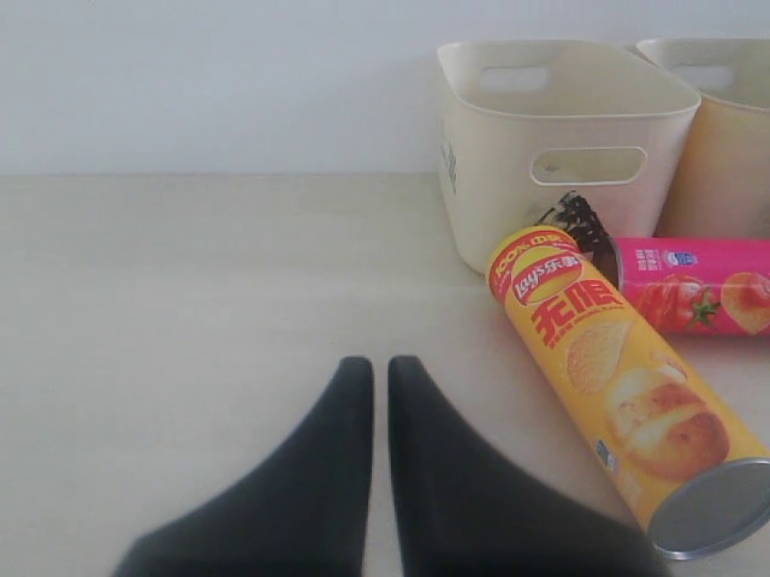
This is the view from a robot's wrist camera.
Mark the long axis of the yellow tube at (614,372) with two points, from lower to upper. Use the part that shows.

(738,540) and (512,235)

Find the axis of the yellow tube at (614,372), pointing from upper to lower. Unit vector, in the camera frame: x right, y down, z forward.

(0.19, 0.58, -0.79)

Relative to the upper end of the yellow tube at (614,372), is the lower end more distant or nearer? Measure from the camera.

nearer

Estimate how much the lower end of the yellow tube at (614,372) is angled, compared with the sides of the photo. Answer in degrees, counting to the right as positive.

37

